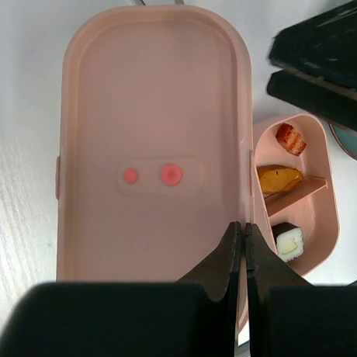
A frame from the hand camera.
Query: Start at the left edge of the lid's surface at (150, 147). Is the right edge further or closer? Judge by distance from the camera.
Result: Closer.
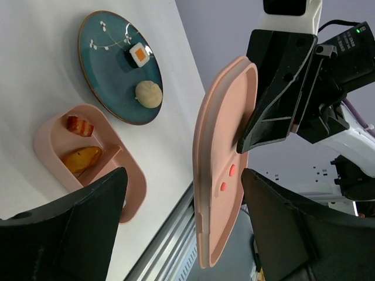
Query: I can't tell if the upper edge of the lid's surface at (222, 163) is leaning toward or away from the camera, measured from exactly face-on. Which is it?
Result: Toward.
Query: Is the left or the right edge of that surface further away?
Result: Right.
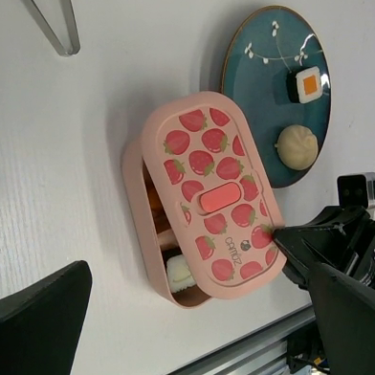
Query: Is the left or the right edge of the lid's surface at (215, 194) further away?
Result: Right.
